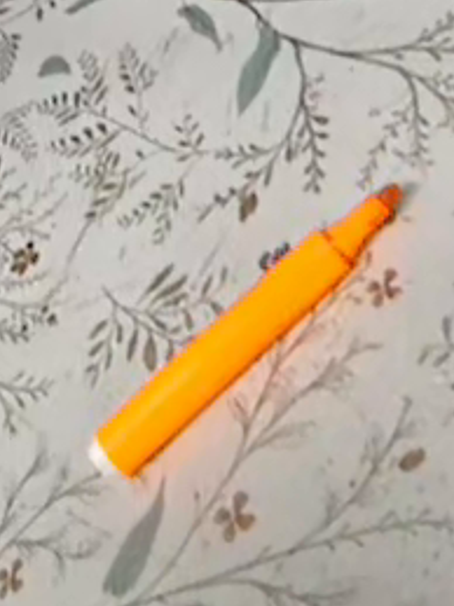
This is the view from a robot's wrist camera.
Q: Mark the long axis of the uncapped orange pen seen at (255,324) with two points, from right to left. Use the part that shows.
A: (404,186) and (104,463)
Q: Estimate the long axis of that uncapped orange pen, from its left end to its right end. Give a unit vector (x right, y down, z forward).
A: (0.75, -0.64, -0.12)
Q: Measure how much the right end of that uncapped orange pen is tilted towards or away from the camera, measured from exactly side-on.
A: towards the camera by 7 deg
